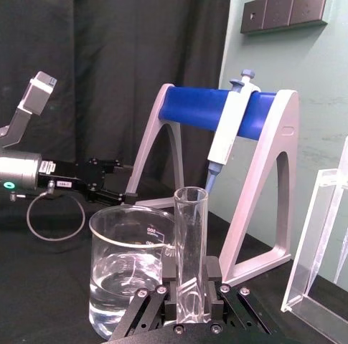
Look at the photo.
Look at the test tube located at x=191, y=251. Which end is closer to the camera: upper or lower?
Upper.
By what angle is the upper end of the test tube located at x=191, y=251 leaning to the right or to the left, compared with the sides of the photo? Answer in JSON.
{"direction": "left", "degrees": 1}
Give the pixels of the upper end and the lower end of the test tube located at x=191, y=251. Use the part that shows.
x=190, y=187 and x=193, y=323
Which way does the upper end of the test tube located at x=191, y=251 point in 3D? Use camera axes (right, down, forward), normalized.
(-0.04, -0.97, -0.25)
